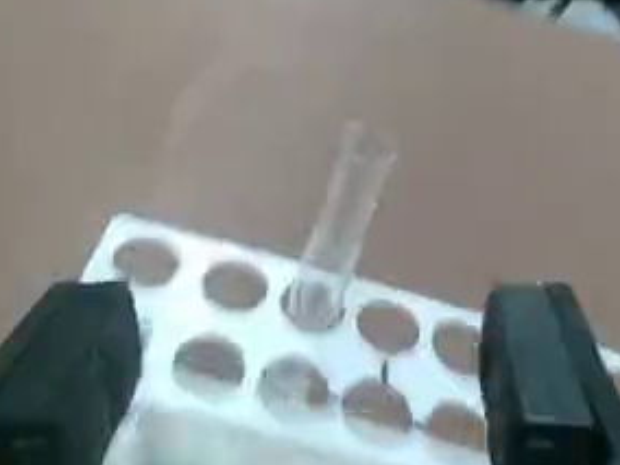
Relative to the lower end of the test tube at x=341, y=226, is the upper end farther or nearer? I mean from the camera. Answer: nearer
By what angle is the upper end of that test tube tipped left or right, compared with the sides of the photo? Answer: 19° right
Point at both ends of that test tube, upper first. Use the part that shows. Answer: x=375, y=127 and x=305, y=331
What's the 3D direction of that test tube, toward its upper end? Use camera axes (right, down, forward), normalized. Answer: (0.19, -0.61, -0.77)
